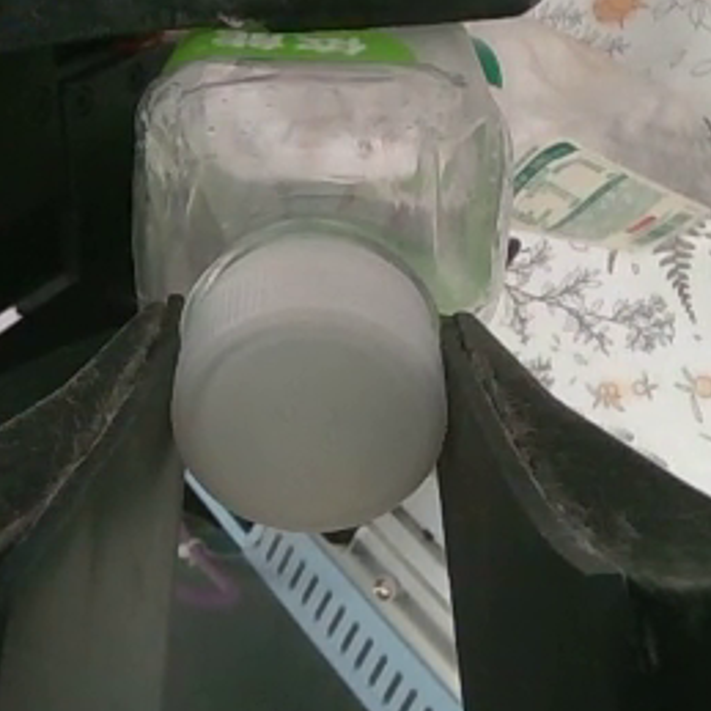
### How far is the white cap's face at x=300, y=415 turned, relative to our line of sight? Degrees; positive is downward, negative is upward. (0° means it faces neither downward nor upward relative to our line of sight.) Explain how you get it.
Normal (right, down, forward): (0.05, 0.37, -0.93)
Result: 25

